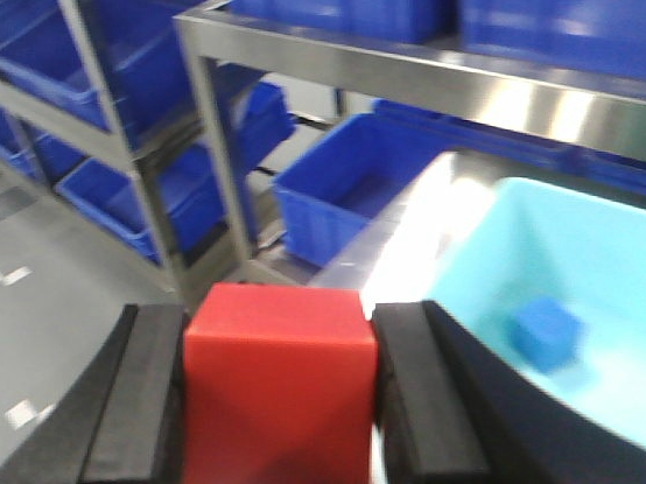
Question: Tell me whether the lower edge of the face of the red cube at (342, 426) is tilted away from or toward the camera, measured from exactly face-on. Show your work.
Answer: Normal (right, down, forward): (0.06, 0.45, -0.89)
Result: away from the camera

